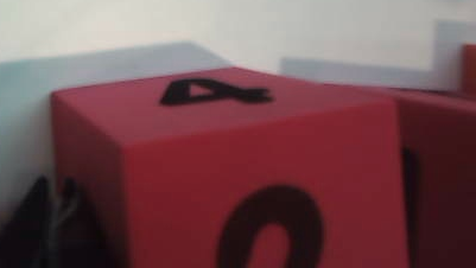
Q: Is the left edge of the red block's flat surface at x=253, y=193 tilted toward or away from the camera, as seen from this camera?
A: toward
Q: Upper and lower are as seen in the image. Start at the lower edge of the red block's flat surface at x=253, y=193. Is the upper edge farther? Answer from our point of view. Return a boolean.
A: false
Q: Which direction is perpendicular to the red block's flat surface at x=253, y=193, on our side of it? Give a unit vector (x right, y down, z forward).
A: (0.54, 0.19, -0.82)
